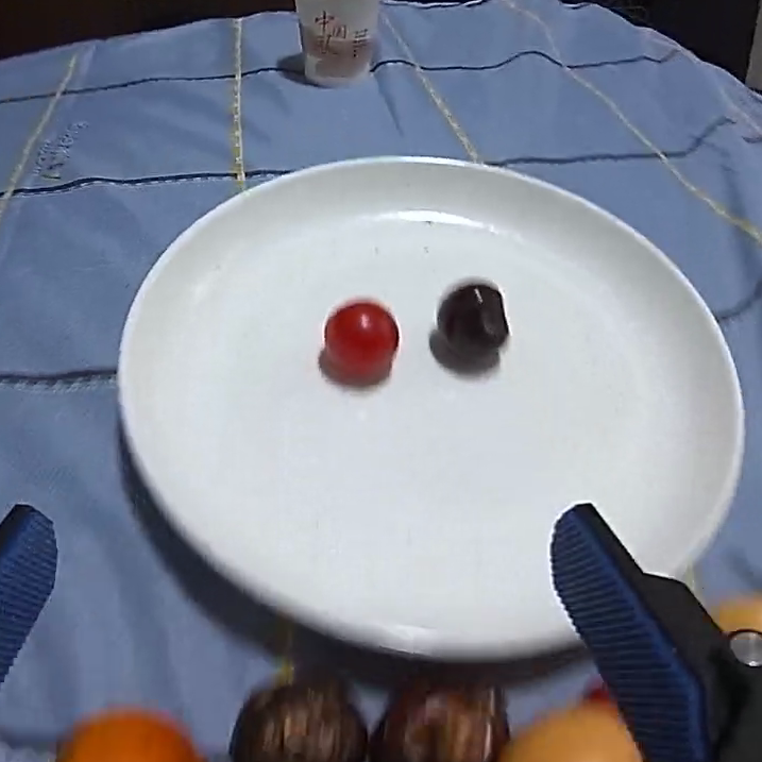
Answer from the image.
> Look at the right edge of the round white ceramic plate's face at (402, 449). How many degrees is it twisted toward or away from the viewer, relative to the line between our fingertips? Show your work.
Normal (right, down, forward): x=0.09, y=-0.64, z=-0.77
Line between the fingertips: x=0.99, y=0.00, z=0.13
Result: Toward the viewer by 1°
